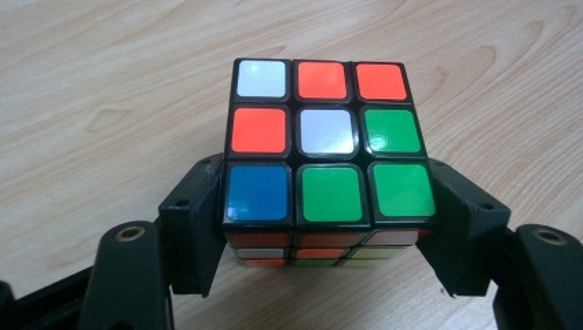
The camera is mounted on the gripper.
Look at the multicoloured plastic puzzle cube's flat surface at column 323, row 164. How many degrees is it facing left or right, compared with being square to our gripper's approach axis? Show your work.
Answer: Normal (right, down, forward): (0.03, -0.41, -0.91)
Fingers: (0.00, -0.30, 0.95)
Result: 2 degrees right
